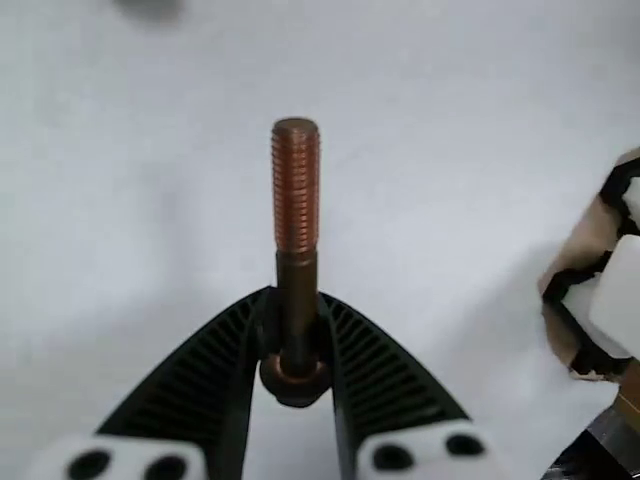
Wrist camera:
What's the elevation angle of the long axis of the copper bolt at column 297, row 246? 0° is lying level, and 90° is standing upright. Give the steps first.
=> Ends: lower column 297, row 376; upper column 297, row 118
Axis, upper to lower (right, down, forward): (-0.02, 0.84, 0.55)
Up: (0.29, 0.41, -0.87)
Result: 8 degrees
